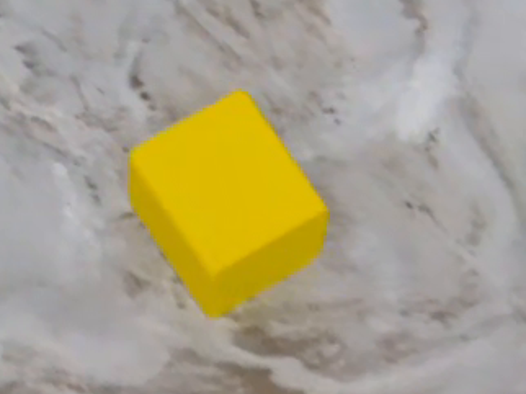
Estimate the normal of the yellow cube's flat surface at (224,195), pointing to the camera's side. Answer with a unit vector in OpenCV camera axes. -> [0.09, -0.59, -0.80]
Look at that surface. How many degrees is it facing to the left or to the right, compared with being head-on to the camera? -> 4 deg right.
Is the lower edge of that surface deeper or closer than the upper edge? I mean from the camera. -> Closer.
